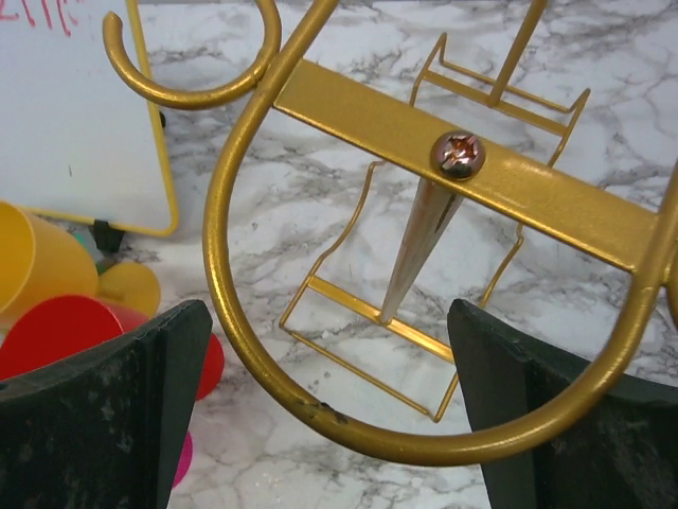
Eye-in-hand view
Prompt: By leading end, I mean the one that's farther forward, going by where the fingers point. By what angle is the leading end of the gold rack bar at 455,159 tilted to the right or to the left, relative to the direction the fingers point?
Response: Left by 62°

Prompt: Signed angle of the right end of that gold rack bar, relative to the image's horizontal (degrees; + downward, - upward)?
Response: 25

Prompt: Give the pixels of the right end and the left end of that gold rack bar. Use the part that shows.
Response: 647,251 and 283,79

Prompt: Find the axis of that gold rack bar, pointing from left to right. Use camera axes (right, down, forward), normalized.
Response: x=0.87, y=0.46, z=-0.16

